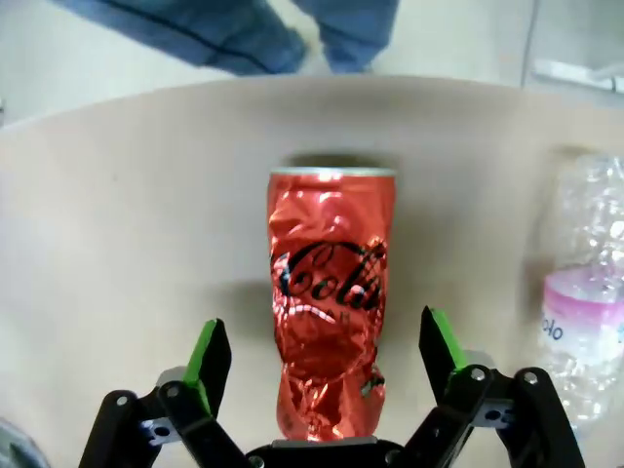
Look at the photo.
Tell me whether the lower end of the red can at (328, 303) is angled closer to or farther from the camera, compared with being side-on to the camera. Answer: farther
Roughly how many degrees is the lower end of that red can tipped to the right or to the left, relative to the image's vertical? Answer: left by 1°
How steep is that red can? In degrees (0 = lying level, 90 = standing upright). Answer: 1°
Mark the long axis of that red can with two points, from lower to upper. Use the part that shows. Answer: (326, 440) and (329, 166)
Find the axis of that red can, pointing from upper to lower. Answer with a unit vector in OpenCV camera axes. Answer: (0.01, 0.98, 0.20)
